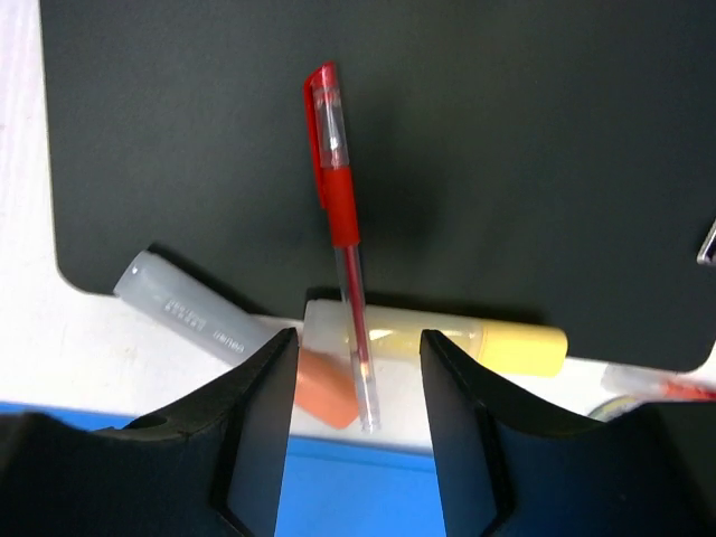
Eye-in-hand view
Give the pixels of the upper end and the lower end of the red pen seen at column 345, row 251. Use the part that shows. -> column 317, row 64 and column 372, row 431
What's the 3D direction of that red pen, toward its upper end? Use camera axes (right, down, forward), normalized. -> (-0.13, -0.93, -0.35)
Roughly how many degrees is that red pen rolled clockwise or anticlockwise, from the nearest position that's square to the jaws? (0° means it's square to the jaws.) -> 8° anticlockwise
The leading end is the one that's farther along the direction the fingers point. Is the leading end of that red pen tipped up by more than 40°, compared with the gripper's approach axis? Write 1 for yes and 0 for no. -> 1
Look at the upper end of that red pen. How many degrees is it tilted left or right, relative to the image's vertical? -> 9° left
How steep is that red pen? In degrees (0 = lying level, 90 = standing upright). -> 2°
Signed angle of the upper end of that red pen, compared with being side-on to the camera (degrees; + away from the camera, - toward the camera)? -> -22
